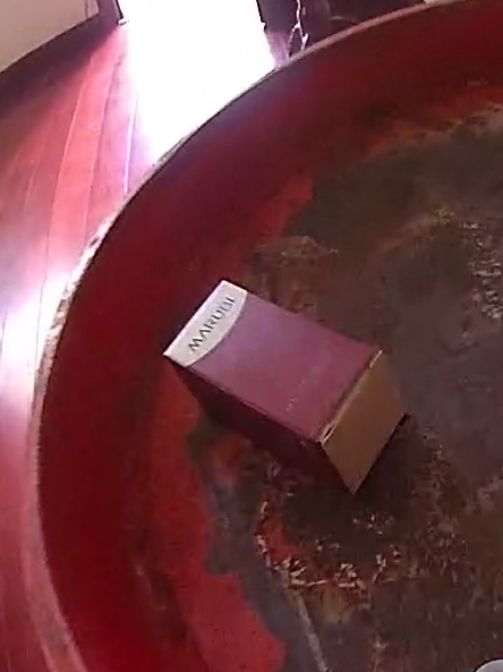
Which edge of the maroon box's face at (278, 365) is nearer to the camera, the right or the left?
Right.
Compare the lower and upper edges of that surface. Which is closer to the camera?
Lower.
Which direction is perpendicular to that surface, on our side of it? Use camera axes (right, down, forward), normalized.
(-0.43, -0.60, -0.68)
